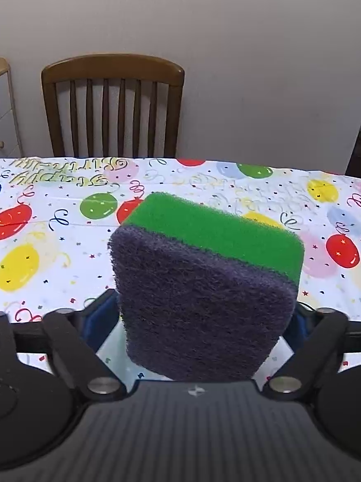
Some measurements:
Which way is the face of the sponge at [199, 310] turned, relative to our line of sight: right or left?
left

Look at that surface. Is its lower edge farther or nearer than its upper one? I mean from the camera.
farther

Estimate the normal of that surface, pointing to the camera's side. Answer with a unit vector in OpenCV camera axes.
x=-0.37, y=0.55, z=-0.74

